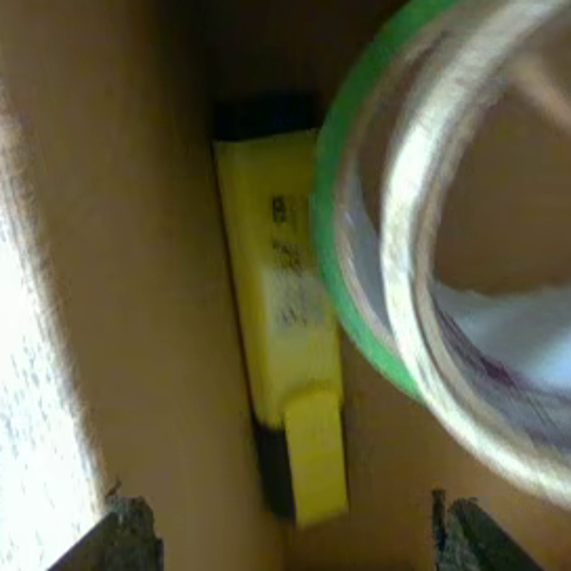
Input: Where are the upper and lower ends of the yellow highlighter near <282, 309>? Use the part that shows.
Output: <256, 98> and <309, 525>
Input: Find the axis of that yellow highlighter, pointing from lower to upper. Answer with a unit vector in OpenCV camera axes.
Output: [-0.11, -0.92, -0.38]
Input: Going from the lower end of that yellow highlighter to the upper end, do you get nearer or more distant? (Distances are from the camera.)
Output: nearer
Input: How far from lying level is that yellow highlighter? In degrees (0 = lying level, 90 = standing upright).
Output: 1 deg
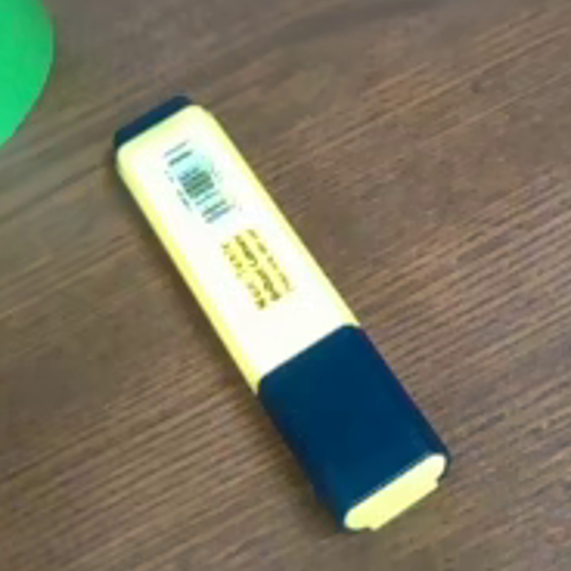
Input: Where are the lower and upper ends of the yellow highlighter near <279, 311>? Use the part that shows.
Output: <406, 509> and <150, 111>
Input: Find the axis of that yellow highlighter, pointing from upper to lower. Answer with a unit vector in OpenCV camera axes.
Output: [0.45, 0.69, -0.57]
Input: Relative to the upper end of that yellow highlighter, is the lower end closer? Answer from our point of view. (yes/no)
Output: yes
